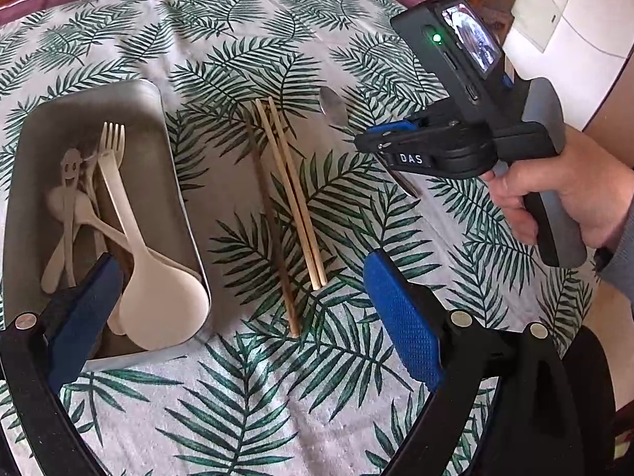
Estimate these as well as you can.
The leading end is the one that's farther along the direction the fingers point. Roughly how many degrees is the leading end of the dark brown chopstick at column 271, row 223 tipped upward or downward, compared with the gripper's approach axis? up by 36 degrees
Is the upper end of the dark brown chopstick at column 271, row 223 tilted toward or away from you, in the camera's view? away
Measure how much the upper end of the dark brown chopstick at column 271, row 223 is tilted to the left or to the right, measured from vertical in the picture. left by 13 degrees
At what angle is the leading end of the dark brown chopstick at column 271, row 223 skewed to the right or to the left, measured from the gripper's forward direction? left by 10 degrees
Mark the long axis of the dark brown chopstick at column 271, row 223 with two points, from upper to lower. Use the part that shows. column 244, row 108 and column 296, row 337
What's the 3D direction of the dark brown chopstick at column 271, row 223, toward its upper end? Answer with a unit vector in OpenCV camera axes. [-0.27, -0.88, 0.38]
